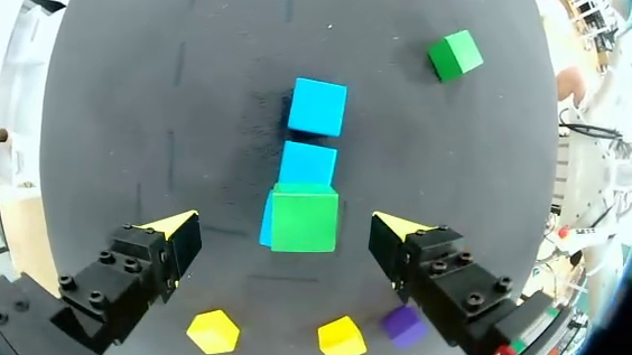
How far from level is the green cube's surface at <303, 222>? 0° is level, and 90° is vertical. 2 deg
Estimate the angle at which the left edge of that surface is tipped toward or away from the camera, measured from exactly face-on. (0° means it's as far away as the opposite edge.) Toward by 2 deg
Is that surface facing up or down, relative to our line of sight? Down
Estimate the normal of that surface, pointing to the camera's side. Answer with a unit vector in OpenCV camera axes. [0.09, 0.12, -0.99]
